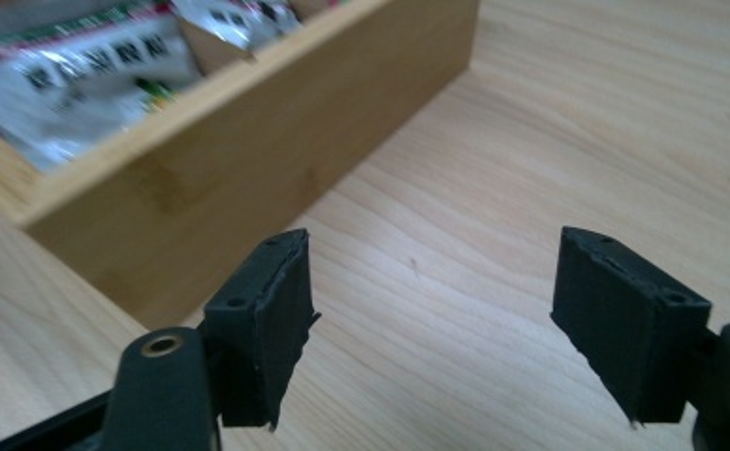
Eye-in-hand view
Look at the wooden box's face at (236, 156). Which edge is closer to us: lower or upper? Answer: Upper.
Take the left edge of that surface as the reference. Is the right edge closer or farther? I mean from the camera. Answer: Farther.
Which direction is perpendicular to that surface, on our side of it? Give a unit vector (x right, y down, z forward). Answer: x=0.77, y=0.48, z=-0.41
